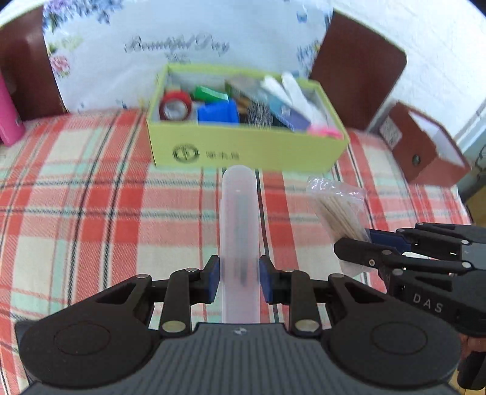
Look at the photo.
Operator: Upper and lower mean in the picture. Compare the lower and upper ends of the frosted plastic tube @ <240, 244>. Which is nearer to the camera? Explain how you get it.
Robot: Ends: lower <240, 323>; upper <240, 165>
Axis, upper to lower (right, down, forward): [0.01, 0.92, -0.40]
Result: the lower end
